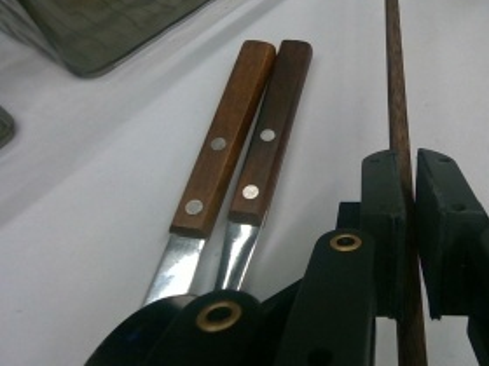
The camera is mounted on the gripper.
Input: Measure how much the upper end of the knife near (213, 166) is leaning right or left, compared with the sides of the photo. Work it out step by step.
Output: Ends: upper (261, 40); lower (162, 307)
Result: Right by 20°.
